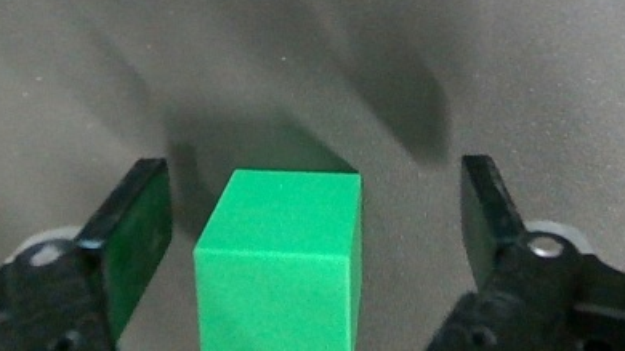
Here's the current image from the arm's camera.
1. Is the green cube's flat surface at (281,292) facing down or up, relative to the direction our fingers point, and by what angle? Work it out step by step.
Normal (right, down, forward): (-0.14, 0.45, -0.88)
Fingers: (0.07, -0.39, 0.92)
Result: down by 4 degrees
